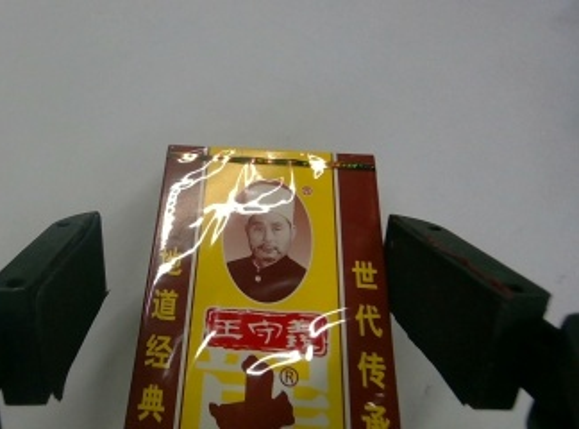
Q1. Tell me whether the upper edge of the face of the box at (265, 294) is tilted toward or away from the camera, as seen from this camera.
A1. away

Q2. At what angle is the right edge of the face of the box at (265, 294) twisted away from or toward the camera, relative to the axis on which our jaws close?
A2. 3° toward

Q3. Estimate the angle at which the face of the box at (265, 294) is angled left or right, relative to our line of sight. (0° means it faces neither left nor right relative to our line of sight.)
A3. 6° right

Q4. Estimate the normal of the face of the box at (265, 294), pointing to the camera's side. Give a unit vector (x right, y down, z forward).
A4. (0.15, -0.41, -0.90)

